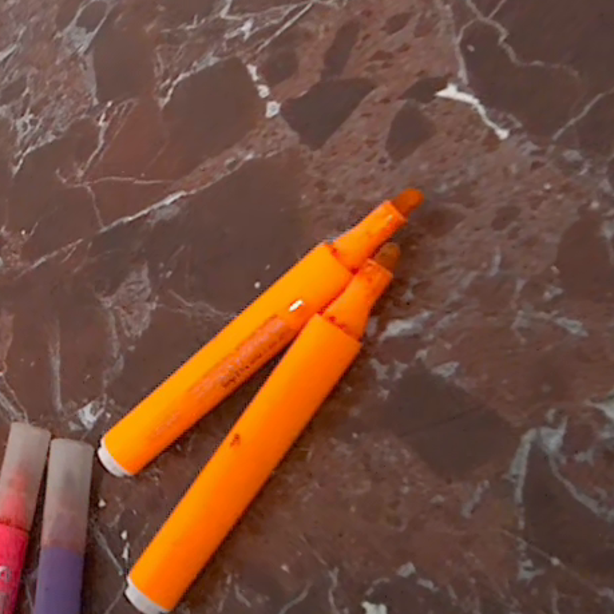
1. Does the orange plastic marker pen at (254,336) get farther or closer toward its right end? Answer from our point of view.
closer
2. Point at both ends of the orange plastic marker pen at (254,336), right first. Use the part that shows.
(418,191) and (105,468)
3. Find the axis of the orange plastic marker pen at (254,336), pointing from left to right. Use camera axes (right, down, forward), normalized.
(0.73, -0.65, -0.20)
